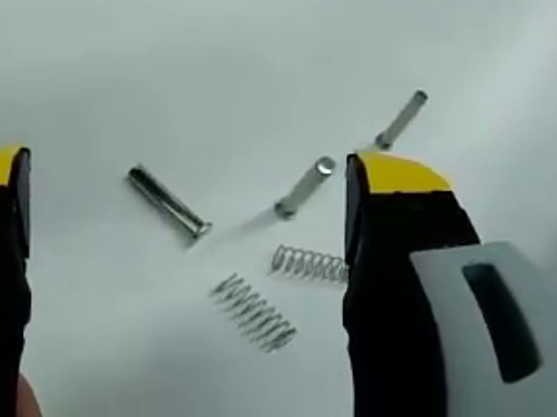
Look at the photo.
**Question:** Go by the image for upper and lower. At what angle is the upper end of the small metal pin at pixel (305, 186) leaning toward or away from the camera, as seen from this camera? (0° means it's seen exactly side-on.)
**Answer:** Toward by 52 degrees.

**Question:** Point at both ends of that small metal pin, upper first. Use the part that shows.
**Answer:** (331, 158) and (279, 214)

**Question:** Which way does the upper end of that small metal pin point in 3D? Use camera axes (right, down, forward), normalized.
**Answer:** x=0.38, y=-0.42, z=-0.83

